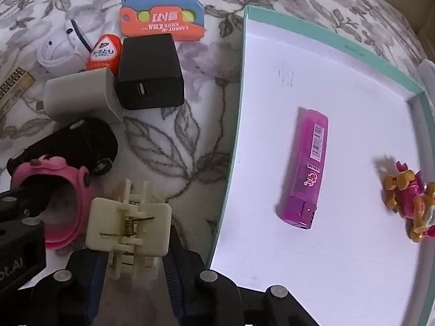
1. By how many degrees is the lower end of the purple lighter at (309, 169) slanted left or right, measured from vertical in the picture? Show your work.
Ends: lower (294, 226); upper (317, 110)
Result: Left by 11 deg.
